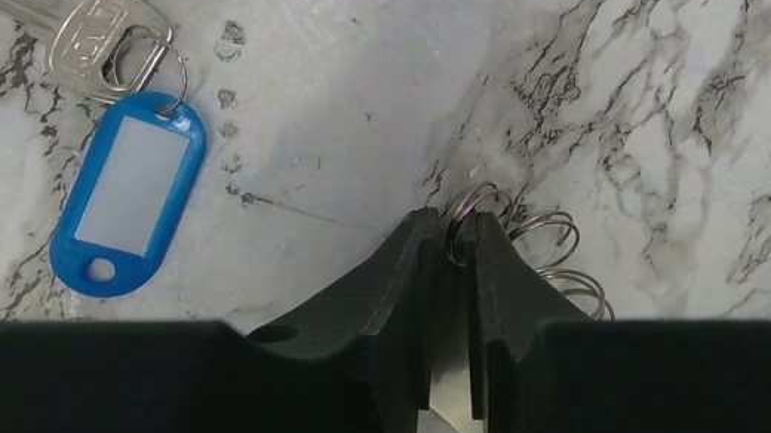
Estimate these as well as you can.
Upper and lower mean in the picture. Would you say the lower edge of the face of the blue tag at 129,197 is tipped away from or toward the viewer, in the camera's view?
away
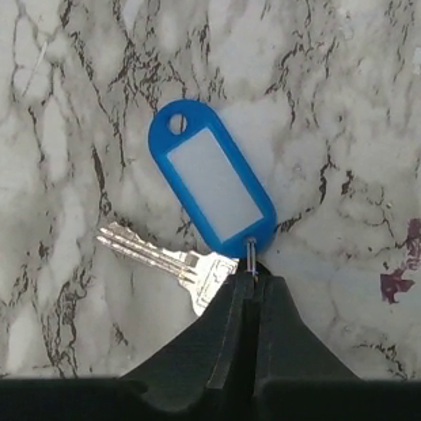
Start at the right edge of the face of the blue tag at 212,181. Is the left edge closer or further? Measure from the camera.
further
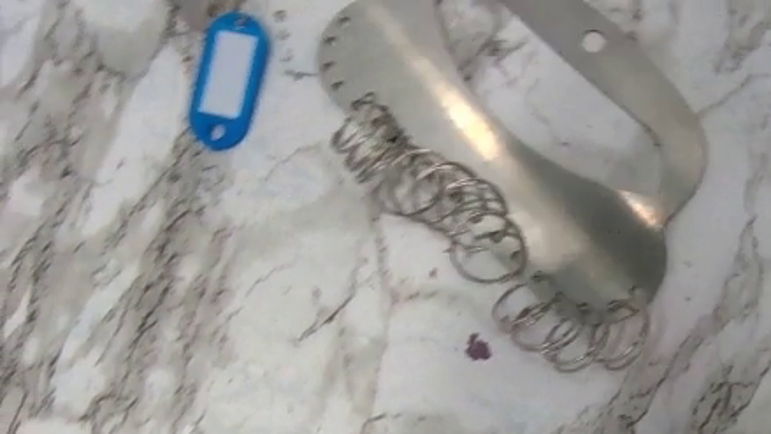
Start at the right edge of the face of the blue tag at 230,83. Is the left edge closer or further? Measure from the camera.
further
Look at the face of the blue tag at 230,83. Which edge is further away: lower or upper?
upper
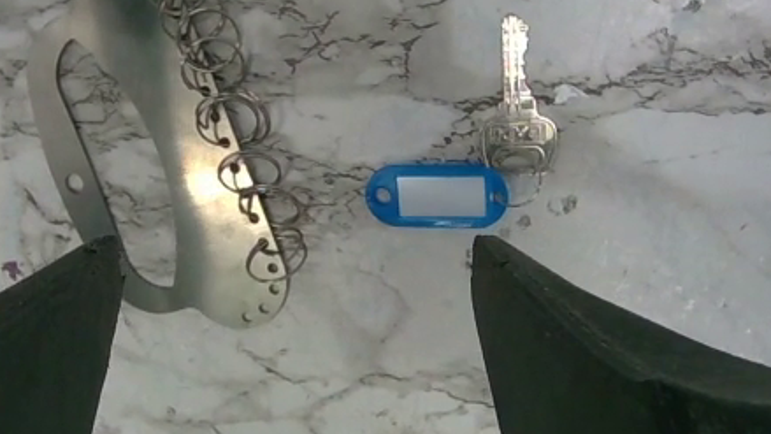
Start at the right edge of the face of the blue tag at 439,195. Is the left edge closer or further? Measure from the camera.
further
